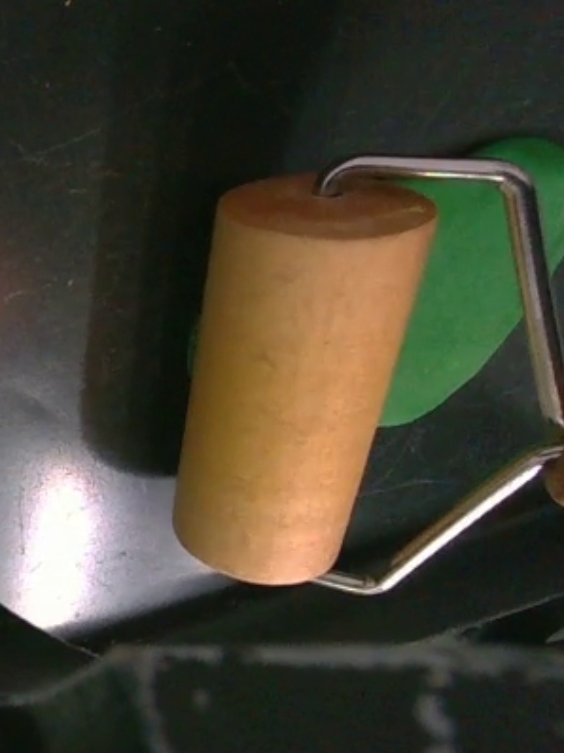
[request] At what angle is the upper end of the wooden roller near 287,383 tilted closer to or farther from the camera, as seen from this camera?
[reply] Closer by 28°
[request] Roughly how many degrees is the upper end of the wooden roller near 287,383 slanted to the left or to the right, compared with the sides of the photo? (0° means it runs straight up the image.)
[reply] Right by 9°
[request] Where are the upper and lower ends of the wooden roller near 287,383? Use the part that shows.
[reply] 321,175 and 253,582
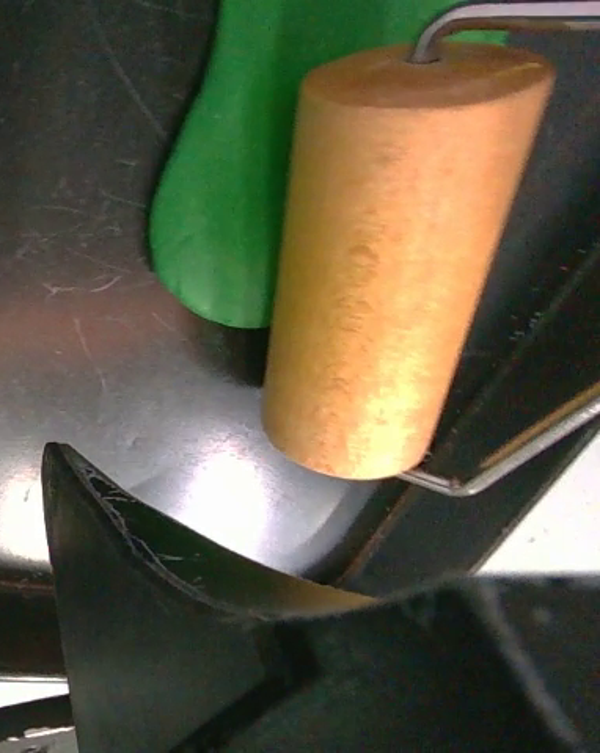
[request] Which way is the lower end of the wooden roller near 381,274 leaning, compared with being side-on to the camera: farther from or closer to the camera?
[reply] Farther
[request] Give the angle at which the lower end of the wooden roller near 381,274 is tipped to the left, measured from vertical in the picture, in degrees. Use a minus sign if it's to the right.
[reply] 17
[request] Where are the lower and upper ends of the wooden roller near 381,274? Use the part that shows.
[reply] 320,471 and 452,44
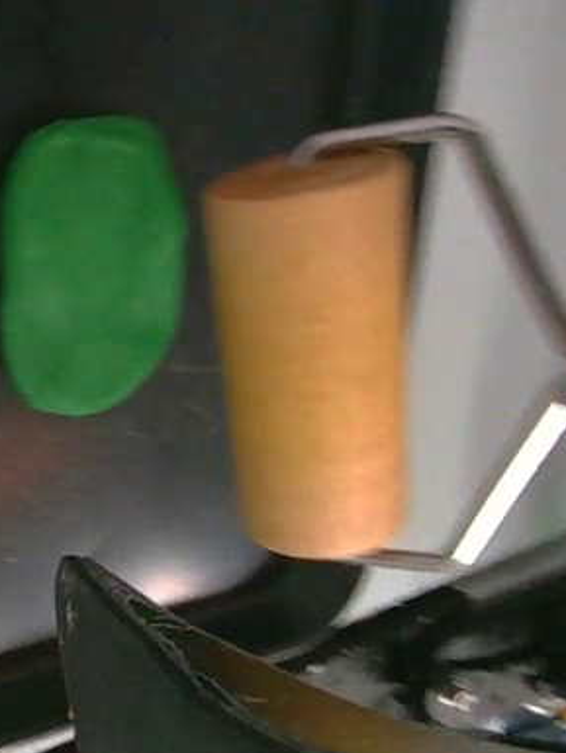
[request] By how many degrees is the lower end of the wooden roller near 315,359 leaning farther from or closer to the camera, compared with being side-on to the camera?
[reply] Farther by 22°
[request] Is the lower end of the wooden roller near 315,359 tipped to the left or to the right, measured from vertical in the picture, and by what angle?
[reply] Right by 4°
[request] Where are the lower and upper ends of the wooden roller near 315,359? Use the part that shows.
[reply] 330,558 and 299,153
